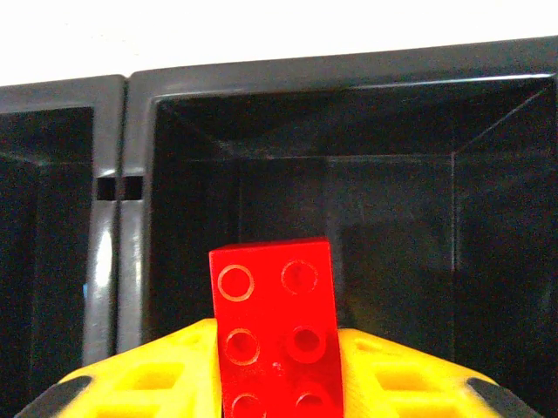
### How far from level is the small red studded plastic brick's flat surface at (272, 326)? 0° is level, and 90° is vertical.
9°

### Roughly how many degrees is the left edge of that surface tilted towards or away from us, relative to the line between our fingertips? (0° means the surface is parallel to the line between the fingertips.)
3° away from us

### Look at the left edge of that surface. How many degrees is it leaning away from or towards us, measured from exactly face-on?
5° away from us

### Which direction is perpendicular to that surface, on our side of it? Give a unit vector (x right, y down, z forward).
(-0.07, -0.02, -1.00)

